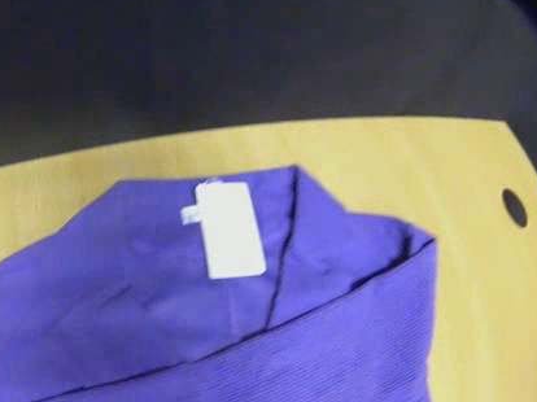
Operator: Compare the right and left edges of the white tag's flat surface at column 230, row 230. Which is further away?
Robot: right
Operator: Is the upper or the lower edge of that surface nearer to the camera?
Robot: lower
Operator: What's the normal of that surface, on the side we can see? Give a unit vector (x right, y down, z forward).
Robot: [0.23, -0.50, -0.84]
